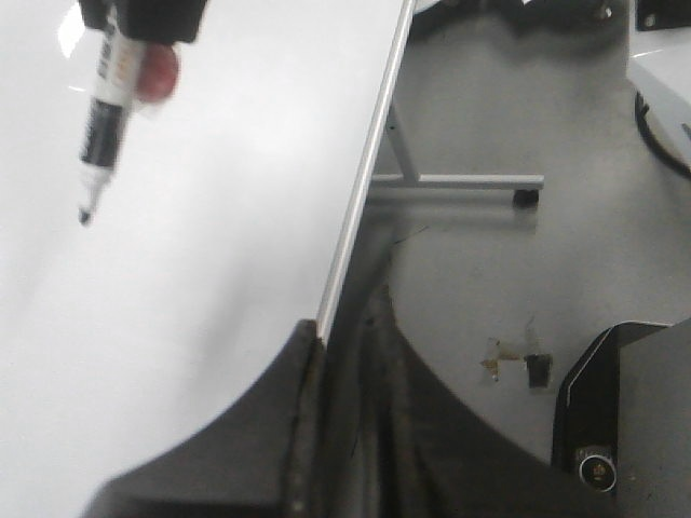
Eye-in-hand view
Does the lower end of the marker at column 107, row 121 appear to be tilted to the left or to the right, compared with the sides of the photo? Left.
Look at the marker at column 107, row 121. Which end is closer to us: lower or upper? Upper.
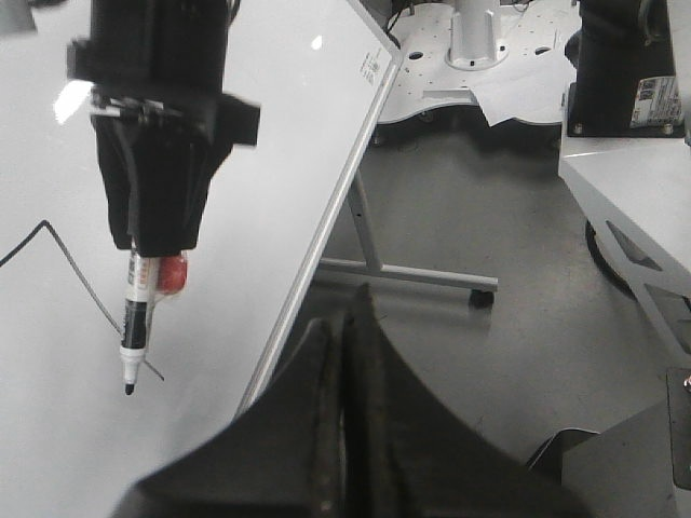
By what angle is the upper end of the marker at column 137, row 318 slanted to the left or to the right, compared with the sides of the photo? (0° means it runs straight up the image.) 7 degrees right.
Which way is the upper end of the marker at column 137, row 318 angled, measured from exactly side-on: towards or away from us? Towards.
